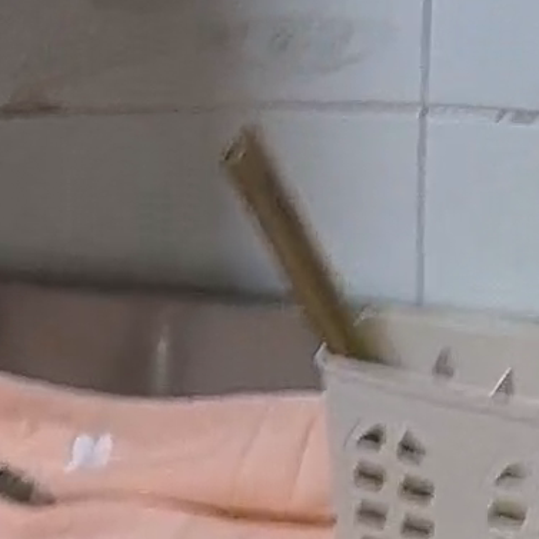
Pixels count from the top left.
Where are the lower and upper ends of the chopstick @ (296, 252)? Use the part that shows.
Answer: (361, 371) and (233, 133)
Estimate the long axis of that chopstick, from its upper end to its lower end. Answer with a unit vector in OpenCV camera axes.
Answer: [0.46, 0.81, 0.37]
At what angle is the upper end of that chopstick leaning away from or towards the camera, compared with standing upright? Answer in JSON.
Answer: {"direction": "towards", "degrees": 6}
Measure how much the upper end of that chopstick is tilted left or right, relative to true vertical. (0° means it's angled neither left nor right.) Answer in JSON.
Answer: {"direction": "left", "degrees": 24}
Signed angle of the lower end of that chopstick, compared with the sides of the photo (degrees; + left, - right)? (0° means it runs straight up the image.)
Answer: -28
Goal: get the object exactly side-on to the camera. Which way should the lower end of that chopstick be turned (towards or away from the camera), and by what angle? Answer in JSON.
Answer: {"turn": "towards", "degrees": 22}
